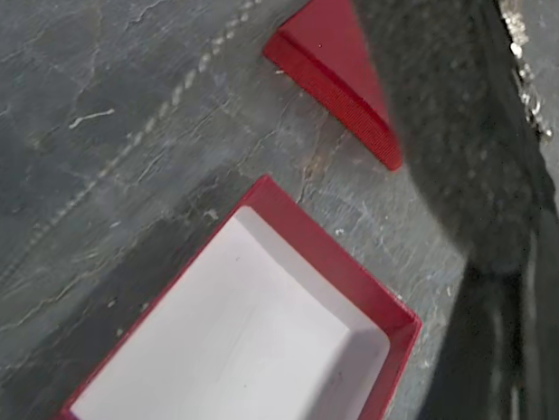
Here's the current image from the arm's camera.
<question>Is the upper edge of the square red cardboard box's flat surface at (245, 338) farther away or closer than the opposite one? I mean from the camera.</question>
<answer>Farther away.</answer>
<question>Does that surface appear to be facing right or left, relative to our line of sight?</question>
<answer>Right.</answer>
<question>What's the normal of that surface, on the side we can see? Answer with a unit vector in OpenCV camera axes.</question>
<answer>x=0.37, y=-0.36, z=-0.86</answer>
